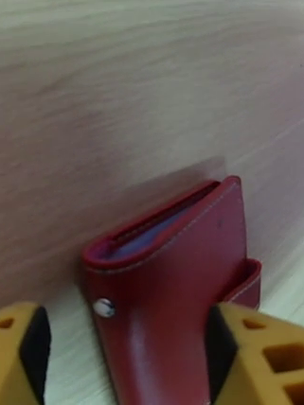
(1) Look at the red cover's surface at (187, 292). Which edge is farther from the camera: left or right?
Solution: right
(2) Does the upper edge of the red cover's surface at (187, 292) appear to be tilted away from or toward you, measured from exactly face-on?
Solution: toward
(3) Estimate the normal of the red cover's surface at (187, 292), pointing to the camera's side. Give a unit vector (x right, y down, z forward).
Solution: (0.76, 0.12, -0.64)
